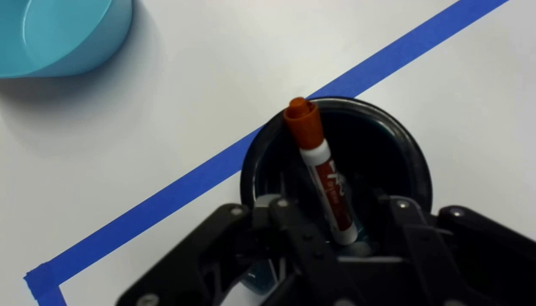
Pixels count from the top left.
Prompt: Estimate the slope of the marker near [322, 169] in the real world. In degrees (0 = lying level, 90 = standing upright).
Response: 45°

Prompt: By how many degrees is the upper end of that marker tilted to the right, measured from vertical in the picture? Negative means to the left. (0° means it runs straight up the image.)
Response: -20

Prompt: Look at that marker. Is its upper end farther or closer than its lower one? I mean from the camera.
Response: Closer

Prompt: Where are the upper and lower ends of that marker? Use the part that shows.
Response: [296, 97] and [348, 244]

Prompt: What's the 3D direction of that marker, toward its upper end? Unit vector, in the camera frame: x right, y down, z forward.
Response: (-0.36, -0.76, -0.55)

